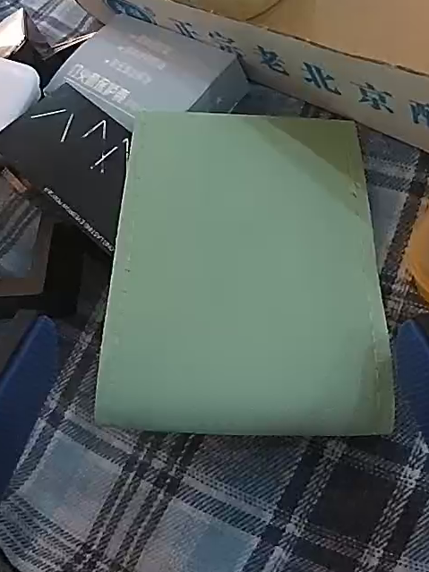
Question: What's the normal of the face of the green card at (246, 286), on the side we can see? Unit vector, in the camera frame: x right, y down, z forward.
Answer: [0.05, -0.43, -0.90]

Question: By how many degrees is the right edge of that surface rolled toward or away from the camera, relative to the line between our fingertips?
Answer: away by 3°

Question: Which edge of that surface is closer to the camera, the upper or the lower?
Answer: lower

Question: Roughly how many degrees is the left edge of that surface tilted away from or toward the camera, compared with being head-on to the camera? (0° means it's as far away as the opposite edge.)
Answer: toward by 6°

